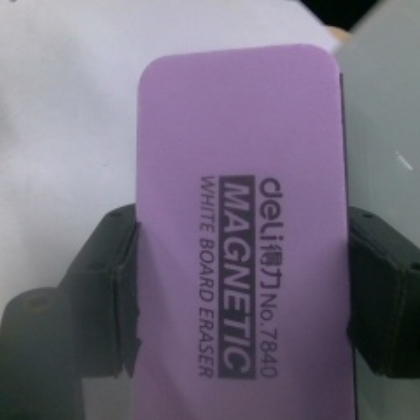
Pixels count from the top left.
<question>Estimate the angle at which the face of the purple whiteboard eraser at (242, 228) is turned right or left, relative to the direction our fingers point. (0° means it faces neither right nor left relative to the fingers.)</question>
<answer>Left by 10 degrees.</answer>
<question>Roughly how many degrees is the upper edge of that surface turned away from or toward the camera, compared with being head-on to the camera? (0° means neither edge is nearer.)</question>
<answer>Away from the camera by 5 degrees.</answer>
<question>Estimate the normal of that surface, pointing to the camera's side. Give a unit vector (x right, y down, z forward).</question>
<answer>[-0.13, -0.14, -0.98]</answer>
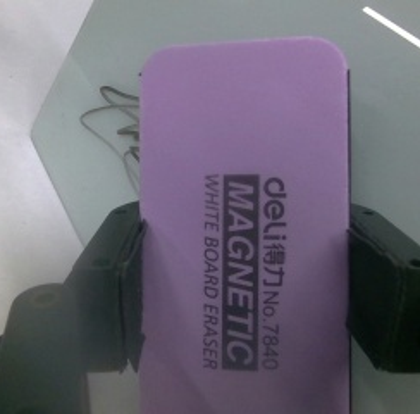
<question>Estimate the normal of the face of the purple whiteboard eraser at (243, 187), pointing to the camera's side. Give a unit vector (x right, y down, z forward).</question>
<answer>[-0.12, 0.07, -0.99]</answer>
